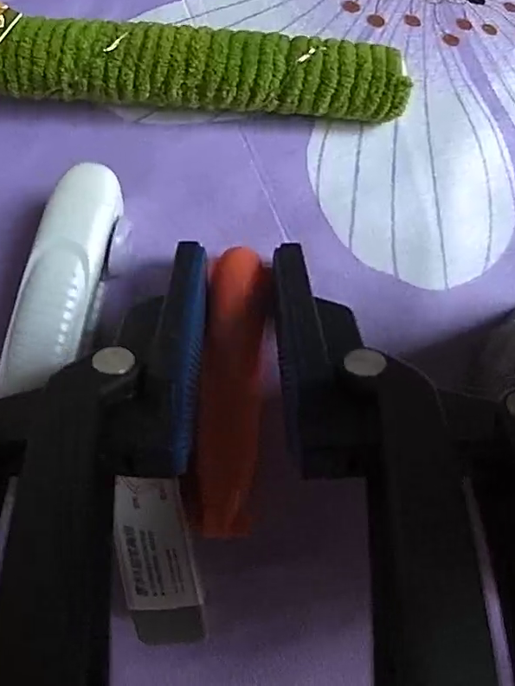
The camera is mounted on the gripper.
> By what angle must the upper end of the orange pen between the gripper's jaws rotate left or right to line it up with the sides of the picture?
turn it 4 deg left
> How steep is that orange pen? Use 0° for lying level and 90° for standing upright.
2 deg
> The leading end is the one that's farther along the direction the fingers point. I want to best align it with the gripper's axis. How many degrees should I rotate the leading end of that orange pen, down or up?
turn it 44 deg down
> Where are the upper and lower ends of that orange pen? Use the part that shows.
[241, 247] and [218, 538]
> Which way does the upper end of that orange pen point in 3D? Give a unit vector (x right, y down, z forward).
[0.06, -0.99, 0.13]
